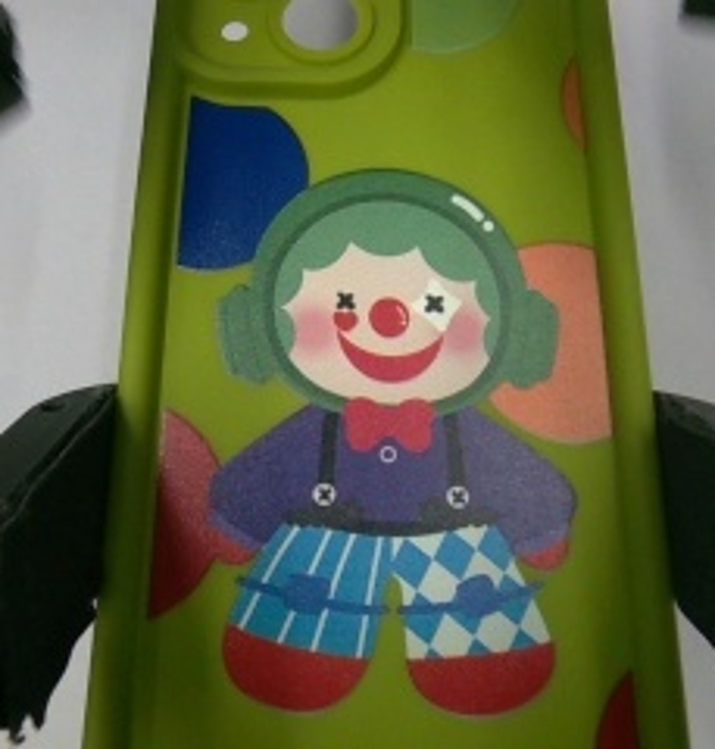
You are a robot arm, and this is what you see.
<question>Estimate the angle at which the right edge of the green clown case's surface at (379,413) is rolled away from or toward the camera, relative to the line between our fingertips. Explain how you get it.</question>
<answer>Normal (right, down, forward): (0.08, -0.26, -0.96)
Line between the fingertips: (1.00, 0.01, 0.07)
Result: 0 degrees</answer>
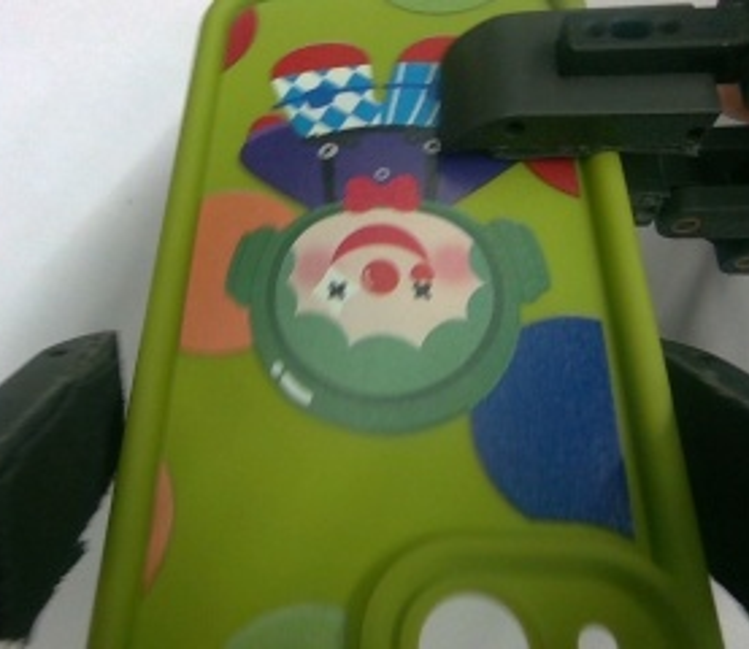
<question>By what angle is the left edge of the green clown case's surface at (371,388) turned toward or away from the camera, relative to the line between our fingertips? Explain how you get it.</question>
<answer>Normal (right, down, forward): (-0.02, -0.39, -0.92)
Line between the fingertips: (1.00, 0.01, 0.10)
Result: away by 7 degrees</answer>
